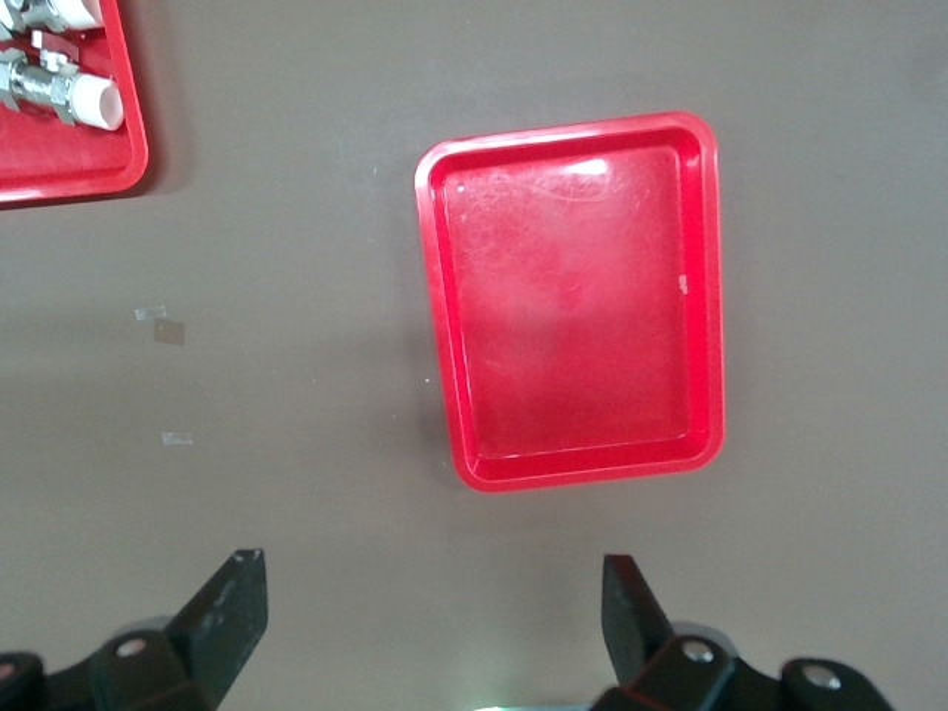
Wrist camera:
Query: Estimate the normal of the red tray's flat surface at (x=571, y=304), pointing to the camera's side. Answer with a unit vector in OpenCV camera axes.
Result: [-0.02, 0.23, -0.97]
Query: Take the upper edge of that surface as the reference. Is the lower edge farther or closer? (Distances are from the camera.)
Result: Farther
